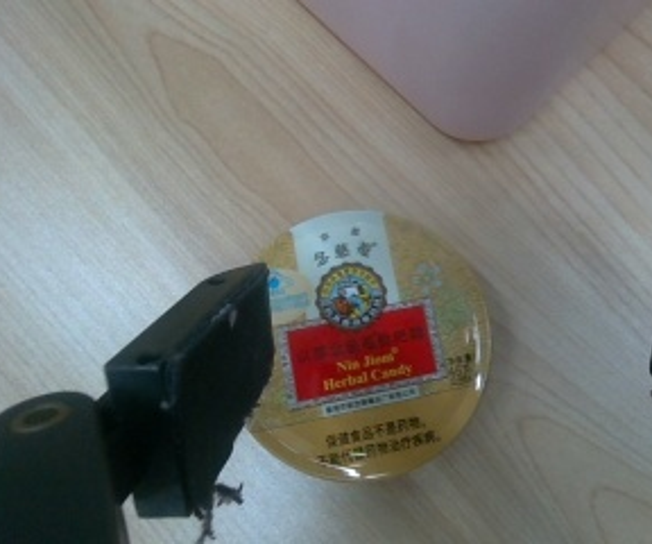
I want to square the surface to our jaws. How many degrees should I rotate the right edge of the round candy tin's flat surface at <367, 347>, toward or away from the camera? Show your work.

Normal (right, down, forward): (-0.11, -0.21, -0.97)
Line between the fingertips: (0.99, 0.01, -0.17)
Result: Turn it toward the camera by 3°

